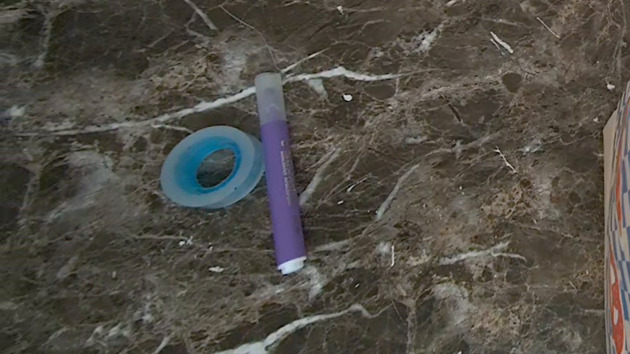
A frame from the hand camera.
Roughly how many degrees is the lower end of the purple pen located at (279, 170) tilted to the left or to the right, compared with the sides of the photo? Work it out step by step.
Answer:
Ends: lower (292, 272); upper (267, 72)
Result: 7° to the right
